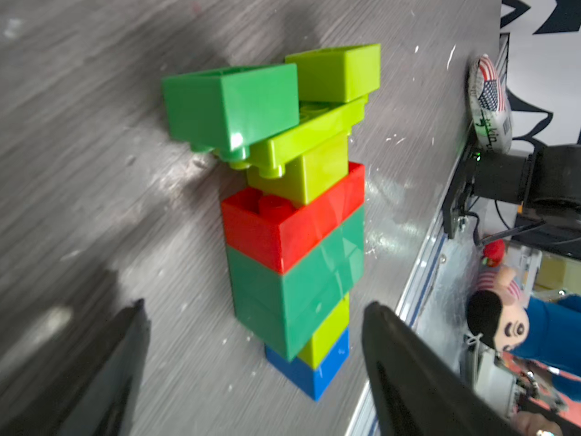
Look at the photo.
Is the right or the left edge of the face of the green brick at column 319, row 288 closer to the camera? left
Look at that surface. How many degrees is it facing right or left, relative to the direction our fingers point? 43 degrees right
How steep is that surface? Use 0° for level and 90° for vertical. 2 degrees
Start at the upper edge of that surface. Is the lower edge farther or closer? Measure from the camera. farther
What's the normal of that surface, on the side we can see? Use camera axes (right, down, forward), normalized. [0.76, 0.27, -0.59]
